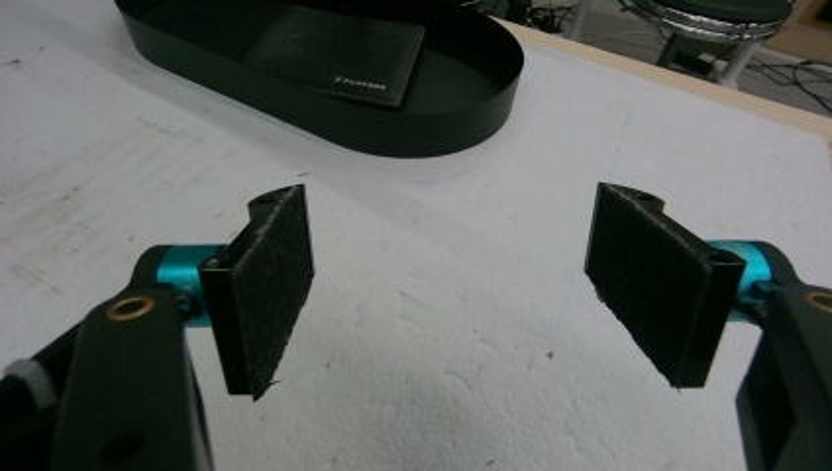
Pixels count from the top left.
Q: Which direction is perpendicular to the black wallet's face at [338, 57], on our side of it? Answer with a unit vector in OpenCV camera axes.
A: [0.07, -0.59, -0.80]
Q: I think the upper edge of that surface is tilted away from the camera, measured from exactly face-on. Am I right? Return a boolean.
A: true
